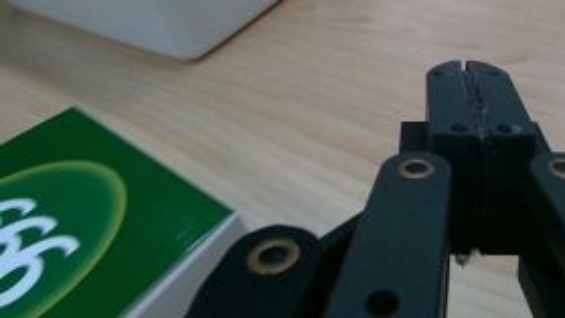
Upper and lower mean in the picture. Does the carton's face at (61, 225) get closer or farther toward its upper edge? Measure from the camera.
Farther

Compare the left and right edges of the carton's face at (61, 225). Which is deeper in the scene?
Left

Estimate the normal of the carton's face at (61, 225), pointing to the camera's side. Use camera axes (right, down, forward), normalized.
(-0.26, -0.65, -0.72)

